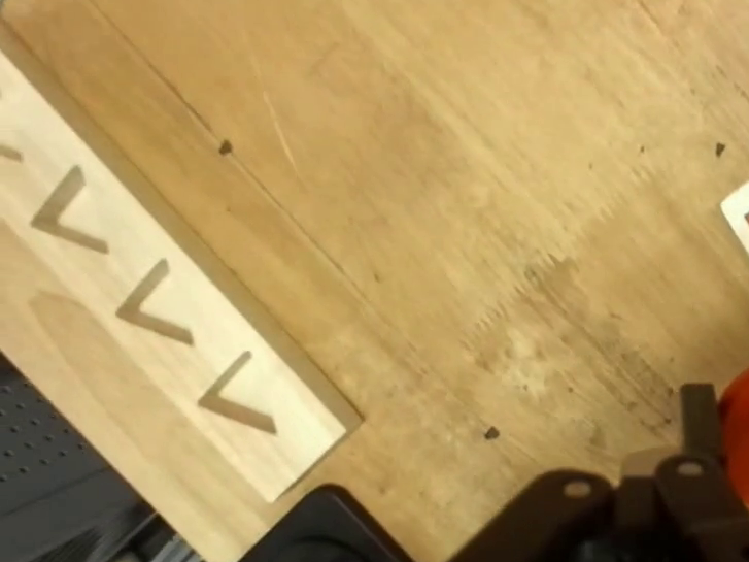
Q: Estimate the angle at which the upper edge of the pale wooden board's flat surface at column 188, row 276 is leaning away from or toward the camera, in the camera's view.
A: Toward the camera by 12 degrees.
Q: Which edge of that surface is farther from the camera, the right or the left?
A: The left edge.
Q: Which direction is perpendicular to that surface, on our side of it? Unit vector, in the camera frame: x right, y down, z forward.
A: (-0.49, 0.15, -0.86)
